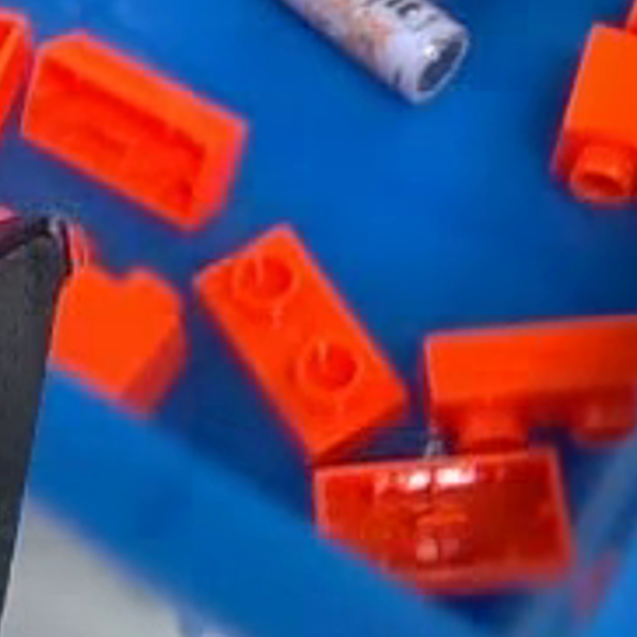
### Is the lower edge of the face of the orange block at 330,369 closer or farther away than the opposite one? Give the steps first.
Normal (right, down, forward): [0.03, -0.37, -0.93]
Result: Closer.

